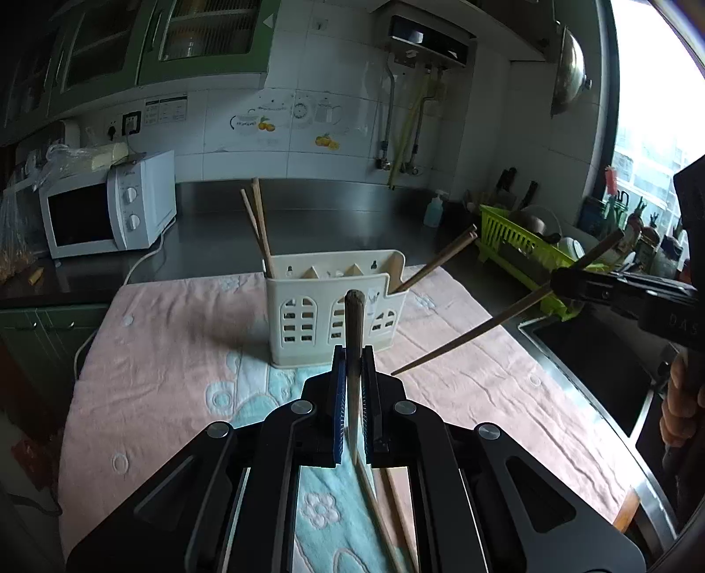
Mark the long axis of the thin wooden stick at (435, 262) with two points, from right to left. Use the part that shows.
(477, 229) and (393, 296)
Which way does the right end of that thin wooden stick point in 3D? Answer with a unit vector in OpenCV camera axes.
[0.59, -0.54, -0.60]
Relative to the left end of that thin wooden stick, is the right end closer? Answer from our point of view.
yes
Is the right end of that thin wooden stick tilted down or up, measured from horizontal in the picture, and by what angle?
39 degrees up
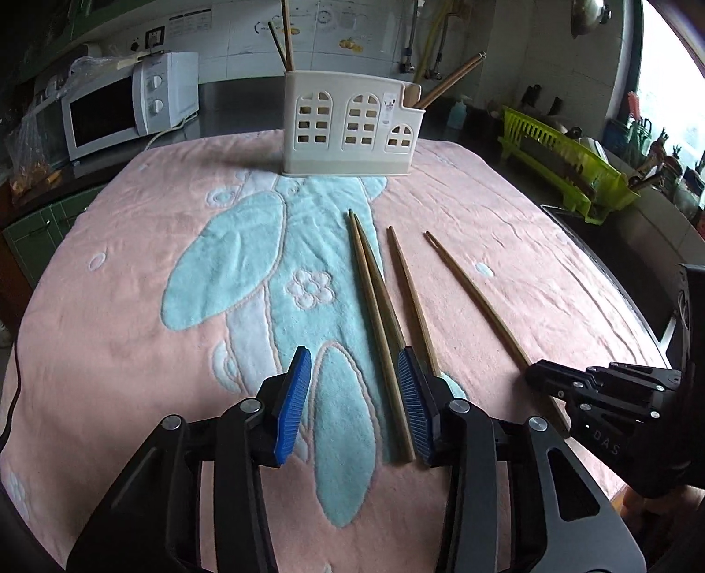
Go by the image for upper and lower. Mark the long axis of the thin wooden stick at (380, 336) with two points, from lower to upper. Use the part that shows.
(410, 461) and (348, 211)
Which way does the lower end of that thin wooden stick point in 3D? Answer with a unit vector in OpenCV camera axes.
[0.15, 0.74, -0.65]
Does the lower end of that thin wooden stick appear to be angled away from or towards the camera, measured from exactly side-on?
towards the camera
